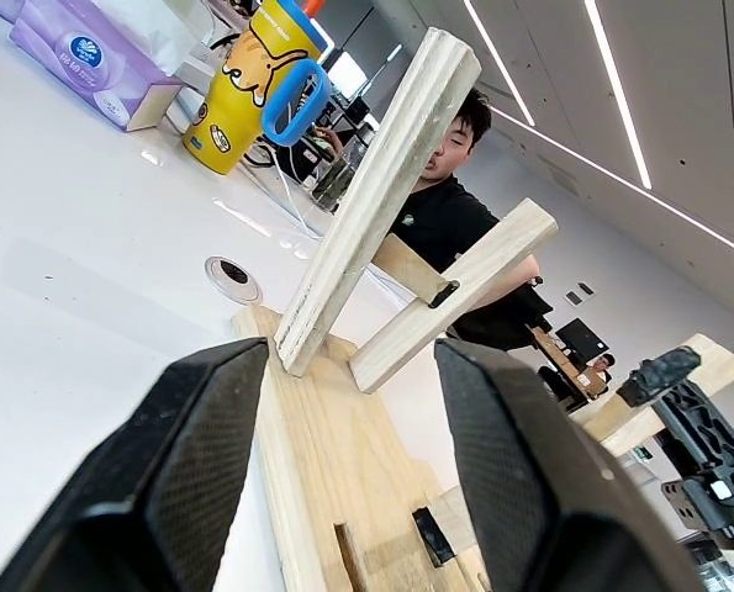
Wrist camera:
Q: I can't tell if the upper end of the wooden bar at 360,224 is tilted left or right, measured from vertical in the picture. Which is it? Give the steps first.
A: Ends: upper 459,40; lower 282,369
Result: right
